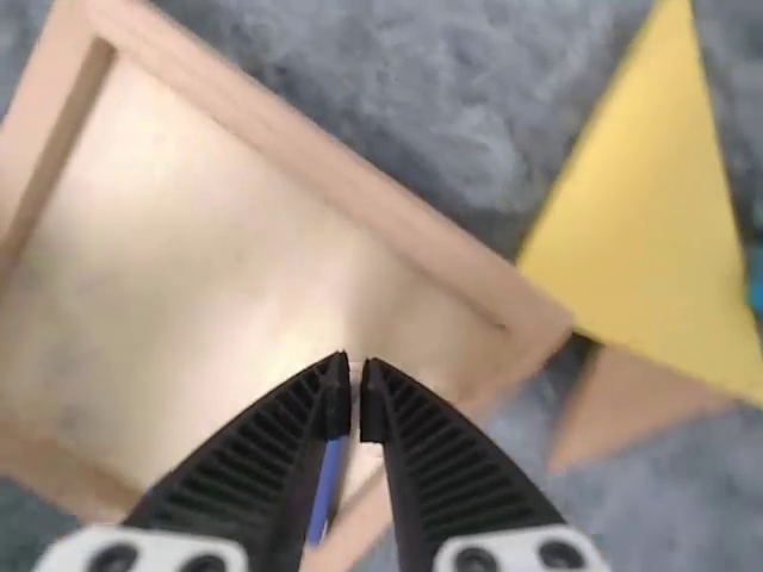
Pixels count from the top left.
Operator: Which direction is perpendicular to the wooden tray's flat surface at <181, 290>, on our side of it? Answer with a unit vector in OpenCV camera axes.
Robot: x=-0.09, y=0.31, z=-0.95
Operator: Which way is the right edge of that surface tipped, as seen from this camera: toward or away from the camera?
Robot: Toward the camera
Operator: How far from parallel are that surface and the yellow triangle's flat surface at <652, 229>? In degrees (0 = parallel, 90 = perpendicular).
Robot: 0 degrees
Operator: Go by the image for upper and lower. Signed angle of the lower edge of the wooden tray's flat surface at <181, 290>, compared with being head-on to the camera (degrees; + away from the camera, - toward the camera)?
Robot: 20
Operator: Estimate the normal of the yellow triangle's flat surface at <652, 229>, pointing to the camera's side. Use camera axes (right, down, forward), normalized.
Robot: x=-0.09, y=0.31, z=-0.95
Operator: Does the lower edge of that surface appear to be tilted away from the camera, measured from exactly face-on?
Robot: Yes
